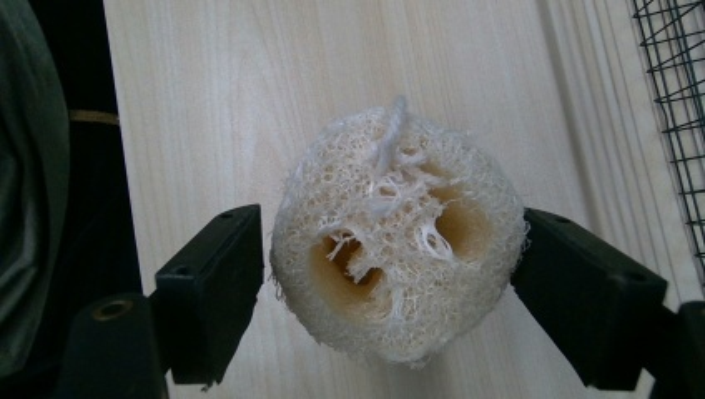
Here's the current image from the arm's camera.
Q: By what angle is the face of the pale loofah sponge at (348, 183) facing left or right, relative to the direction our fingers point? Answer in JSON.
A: {"direction": "left", "degrees": 1}
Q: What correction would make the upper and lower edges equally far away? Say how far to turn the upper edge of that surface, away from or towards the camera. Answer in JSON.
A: {"turn": "away", "degrees": 6}
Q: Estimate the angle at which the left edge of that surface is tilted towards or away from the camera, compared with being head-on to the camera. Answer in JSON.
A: {"direction": "away", "degrees": 2}
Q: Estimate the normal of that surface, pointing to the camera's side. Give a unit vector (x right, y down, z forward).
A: [-0.02, 0.14, -0.99]
